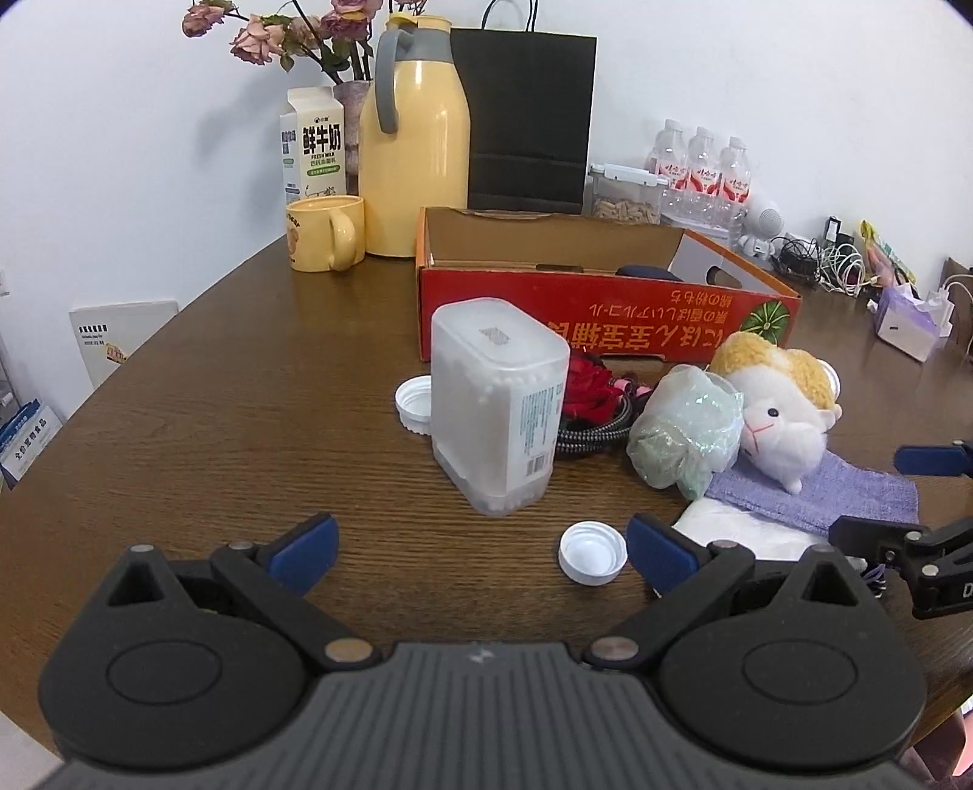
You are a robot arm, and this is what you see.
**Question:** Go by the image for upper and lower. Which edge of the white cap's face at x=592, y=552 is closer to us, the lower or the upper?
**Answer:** lower

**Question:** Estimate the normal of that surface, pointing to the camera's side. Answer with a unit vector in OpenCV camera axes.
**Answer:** [0.06, -0.82, -0.57]

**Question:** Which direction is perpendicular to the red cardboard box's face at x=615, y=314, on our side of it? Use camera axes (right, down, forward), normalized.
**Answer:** [0.12, 0.60, -0.79]

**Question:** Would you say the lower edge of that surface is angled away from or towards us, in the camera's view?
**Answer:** away

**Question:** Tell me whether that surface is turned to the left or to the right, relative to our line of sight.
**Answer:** right

